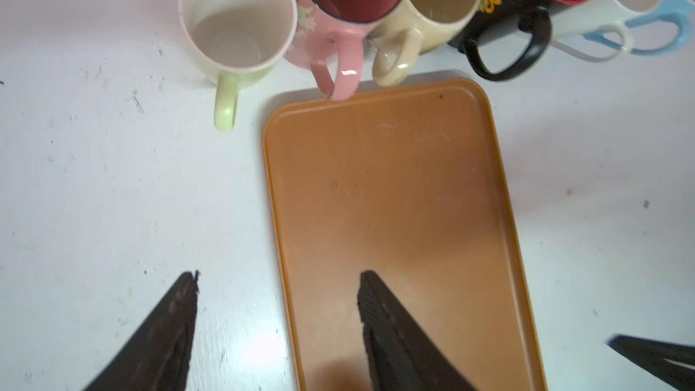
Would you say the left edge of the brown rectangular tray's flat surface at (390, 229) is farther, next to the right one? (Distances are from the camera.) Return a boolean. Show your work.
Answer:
Normal (right, down, forward): [0.40, 0.11, -0.91]
Result: false
